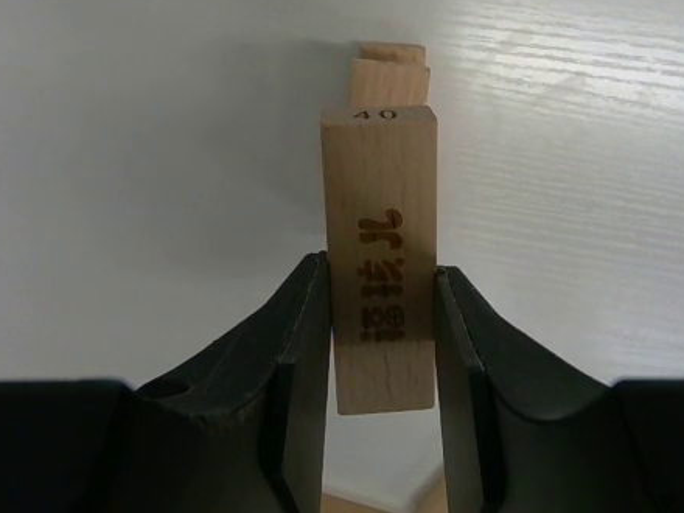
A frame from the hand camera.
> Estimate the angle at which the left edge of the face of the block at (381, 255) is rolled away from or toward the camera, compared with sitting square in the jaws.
3° toward the camera
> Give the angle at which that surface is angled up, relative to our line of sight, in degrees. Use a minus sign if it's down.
-25
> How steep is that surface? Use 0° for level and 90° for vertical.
7°
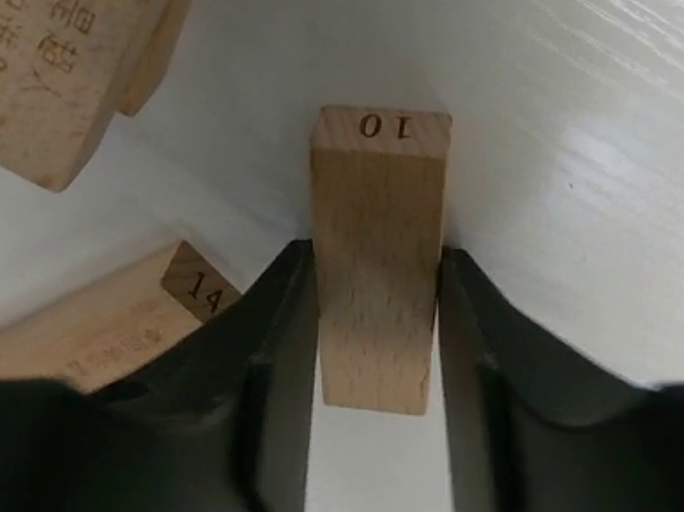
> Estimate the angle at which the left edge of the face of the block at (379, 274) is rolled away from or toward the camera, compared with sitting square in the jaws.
6° away from the camera
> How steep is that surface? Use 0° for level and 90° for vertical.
2°
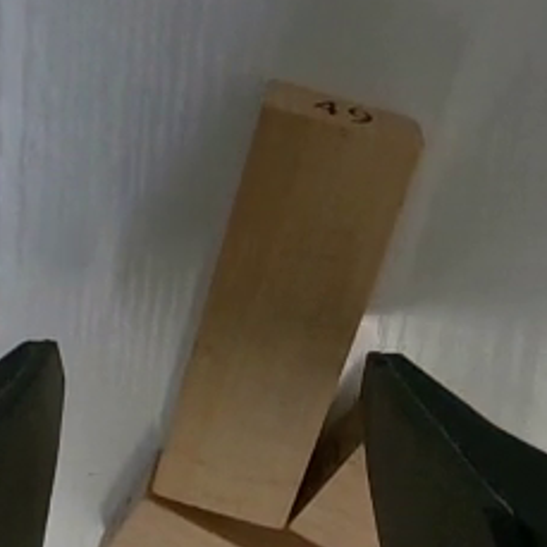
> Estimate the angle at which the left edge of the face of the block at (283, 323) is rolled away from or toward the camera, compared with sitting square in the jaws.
7° away from the camera
